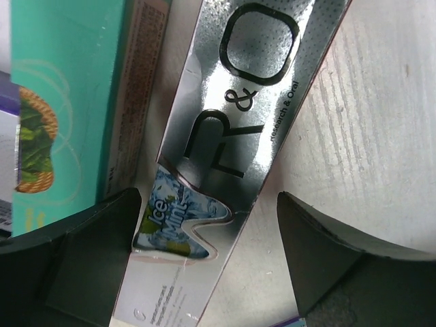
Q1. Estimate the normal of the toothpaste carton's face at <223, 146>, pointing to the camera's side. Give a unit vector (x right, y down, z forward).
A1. x=-0.08, y=0.38, z=-0.92

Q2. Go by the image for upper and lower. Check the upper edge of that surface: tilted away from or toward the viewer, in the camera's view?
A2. toward

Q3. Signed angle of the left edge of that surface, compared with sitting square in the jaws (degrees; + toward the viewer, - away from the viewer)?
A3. -4

